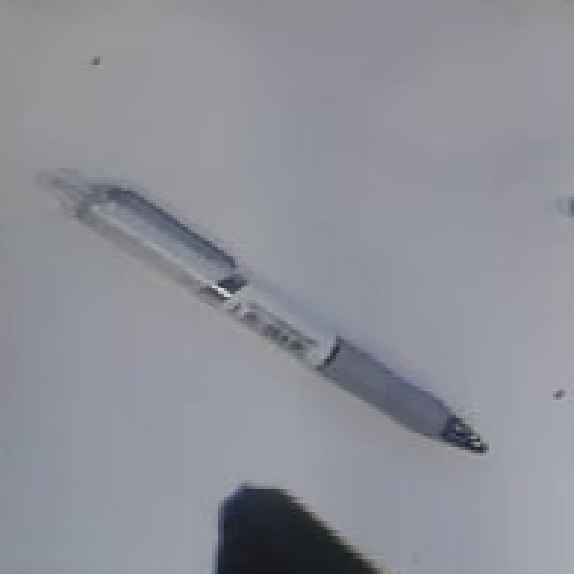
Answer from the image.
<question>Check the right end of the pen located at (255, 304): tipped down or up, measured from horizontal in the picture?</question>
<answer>Down.</answer>
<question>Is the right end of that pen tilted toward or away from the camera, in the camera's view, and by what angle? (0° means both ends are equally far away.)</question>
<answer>Away by 17°.</answer>
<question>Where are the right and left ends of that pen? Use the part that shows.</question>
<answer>(482, 453) and (48, 168)</answer>
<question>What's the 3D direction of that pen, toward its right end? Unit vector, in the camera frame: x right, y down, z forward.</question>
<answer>(0.79, 0.54, 0.29)</answer>
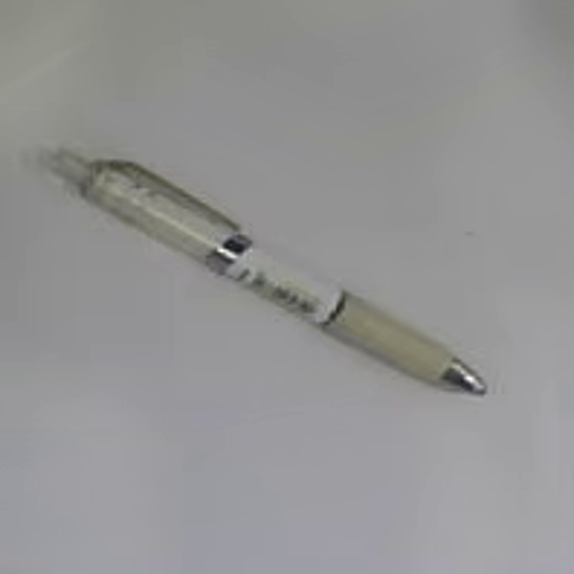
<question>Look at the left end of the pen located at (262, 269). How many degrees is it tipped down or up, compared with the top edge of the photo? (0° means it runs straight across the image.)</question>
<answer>Up by 30°.</answer>
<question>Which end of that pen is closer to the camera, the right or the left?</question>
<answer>Left.</answer>
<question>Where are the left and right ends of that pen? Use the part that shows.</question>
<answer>(50, 148) and (484, 394)</answer>
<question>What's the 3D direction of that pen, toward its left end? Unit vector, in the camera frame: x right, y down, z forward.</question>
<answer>(-0.83, -0.50, -0.24)</answer>
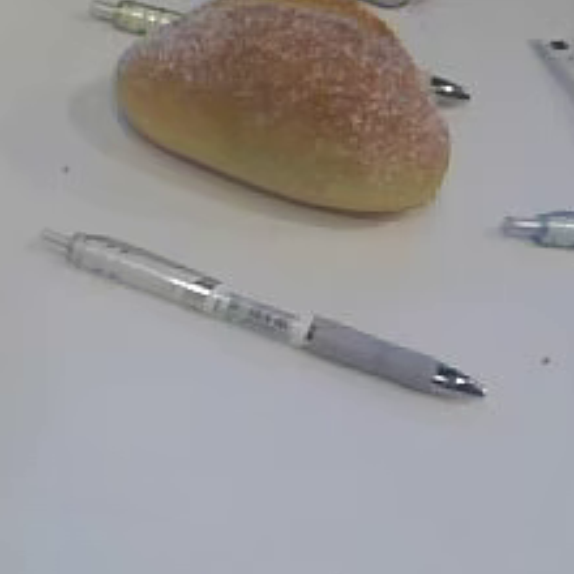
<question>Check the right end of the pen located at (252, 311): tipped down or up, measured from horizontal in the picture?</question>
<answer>Down.</answer>
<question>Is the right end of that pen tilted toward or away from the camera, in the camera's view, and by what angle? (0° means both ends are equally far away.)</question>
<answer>Toward by 2°.</answer>
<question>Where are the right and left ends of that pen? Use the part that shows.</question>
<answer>(482, 397) and (43, 233)</answer>
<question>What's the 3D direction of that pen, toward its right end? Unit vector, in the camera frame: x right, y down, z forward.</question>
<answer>(0.93, 0.37, -0.02)</answer>
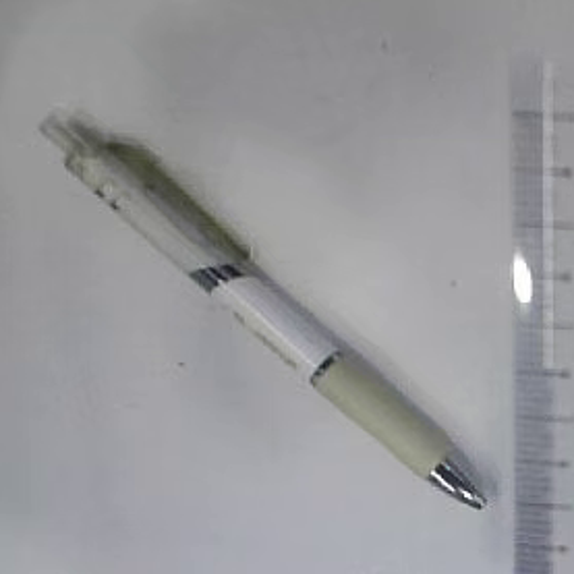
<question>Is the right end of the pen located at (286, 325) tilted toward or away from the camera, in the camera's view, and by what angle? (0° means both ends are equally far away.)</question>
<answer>Toward by 17°.</answer>
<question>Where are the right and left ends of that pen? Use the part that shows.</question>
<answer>(483, 504) and (53, 112)</answer>
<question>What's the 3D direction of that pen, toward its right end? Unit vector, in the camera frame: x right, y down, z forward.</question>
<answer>(0.69, 0.66, -0.29)</answer>
